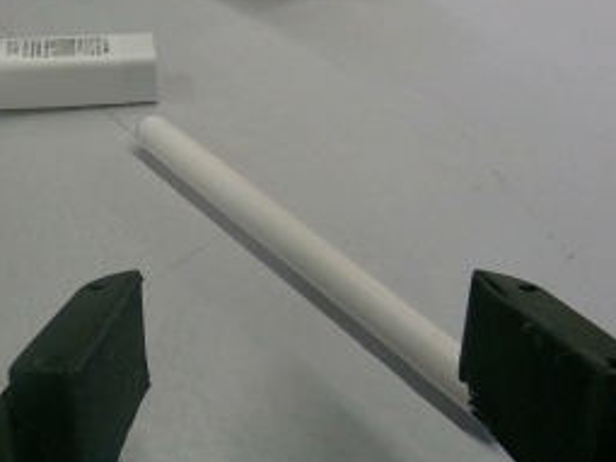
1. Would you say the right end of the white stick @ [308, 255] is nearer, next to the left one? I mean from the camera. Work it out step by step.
Ends: right [482, 392]; left [140, 123]
Axis, left to right (right, down, forward): (0.74, 0.56, -0.37)
Result: yes
